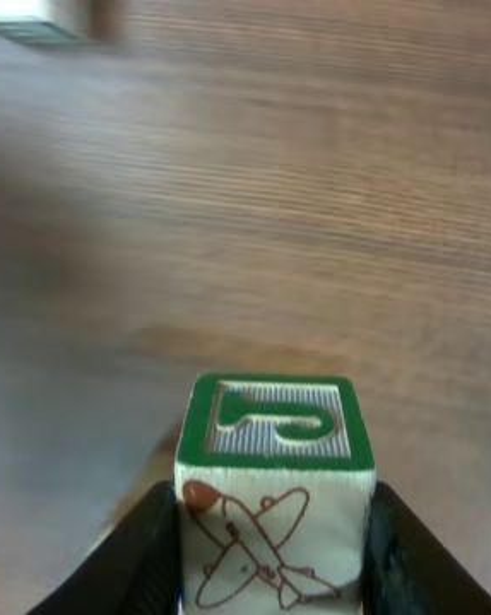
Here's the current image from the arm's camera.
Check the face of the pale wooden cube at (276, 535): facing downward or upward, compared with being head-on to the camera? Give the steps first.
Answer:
Normal (right, down, forward): (-0.05, 0.27, -0.96)
Result: Downward
